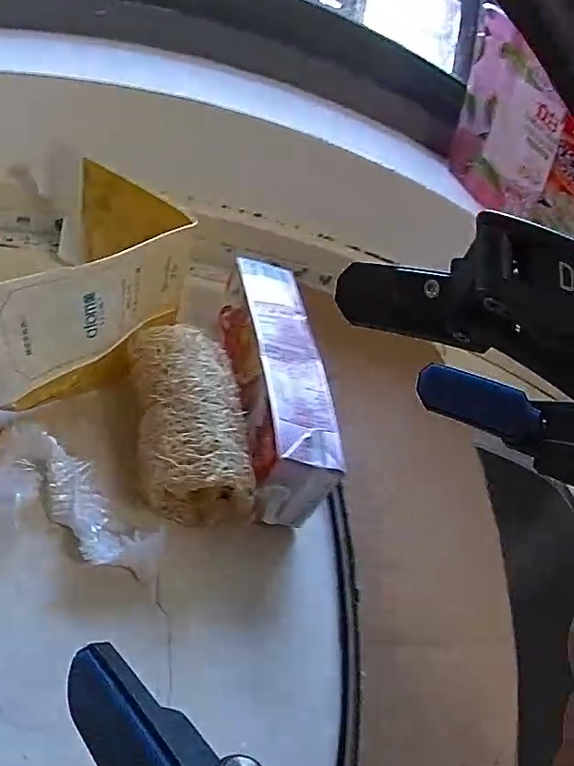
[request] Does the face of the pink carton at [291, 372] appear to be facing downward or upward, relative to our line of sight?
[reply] up
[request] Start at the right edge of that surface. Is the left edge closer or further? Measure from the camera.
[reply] closer
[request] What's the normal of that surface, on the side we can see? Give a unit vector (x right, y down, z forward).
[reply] (0.42, -0.64, -0.64)
